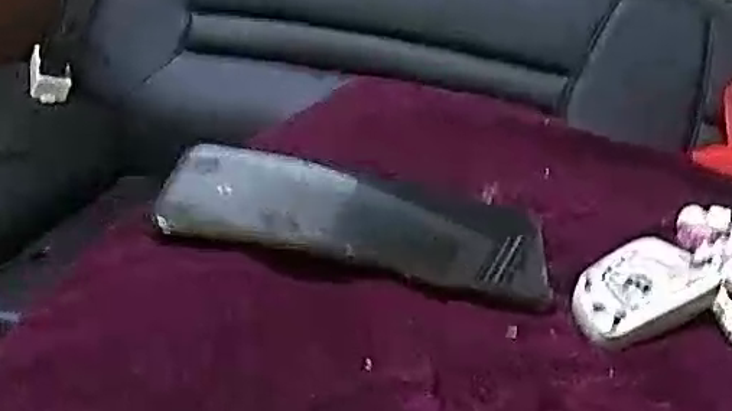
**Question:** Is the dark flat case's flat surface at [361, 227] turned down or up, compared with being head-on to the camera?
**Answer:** up

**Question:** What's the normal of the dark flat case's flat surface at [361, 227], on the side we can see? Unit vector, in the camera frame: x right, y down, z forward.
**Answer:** (0.25, -0.86, -0.45)

